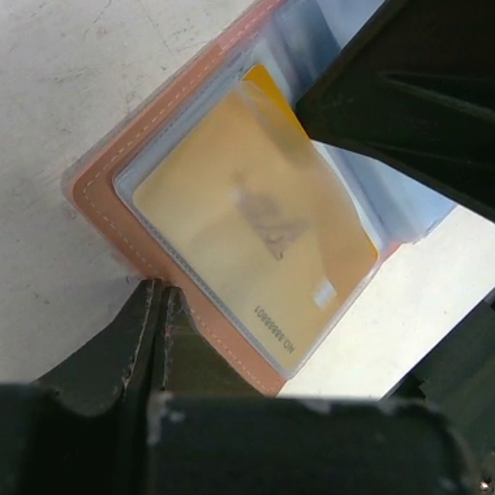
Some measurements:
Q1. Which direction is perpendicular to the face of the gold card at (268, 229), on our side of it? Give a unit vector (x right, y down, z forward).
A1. [0.54, 0.27, -0.80]

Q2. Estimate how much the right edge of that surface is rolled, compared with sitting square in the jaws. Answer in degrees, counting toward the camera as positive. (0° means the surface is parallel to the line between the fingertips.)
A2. -26

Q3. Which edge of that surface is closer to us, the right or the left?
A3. The left edge

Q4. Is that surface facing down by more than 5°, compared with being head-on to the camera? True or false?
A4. True

